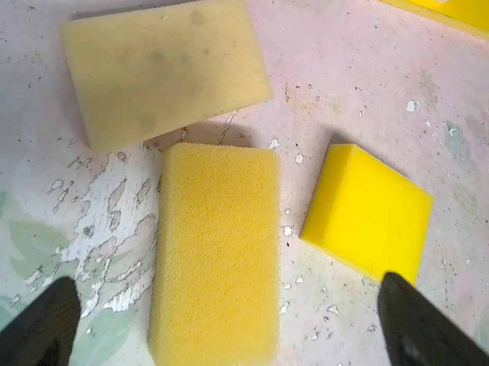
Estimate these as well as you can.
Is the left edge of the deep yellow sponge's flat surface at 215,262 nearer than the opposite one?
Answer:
Yep.
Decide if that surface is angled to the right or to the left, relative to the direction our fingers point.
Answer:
To the right.
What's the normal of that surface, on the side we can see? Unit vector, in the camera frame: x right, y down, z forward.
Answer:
(0.42, 0.03, -0.91)
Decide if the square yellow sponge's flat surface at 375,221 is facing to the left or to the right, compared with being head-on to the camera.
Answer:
To the right.
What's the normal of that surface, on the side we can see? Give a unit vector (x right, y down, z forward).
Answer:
(0.43, 0.07, -0.90)
